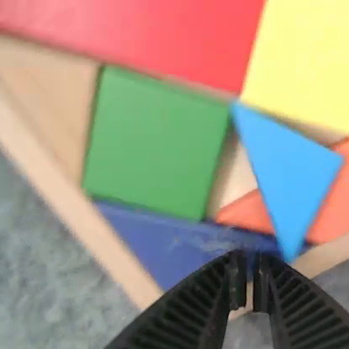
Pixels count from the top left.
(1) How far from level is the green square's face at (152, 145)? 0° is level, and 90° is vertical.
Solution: 1 degree
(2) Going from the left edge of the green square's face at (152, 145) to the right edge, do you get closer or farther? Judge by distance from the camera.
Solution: Closer
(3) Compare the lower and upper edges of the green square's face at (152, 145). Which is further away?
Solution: Lower
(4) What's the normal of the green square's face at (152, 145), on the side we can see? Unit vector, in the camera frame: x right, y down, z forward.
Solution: x=-0.18, y=0.29, z=-0.94
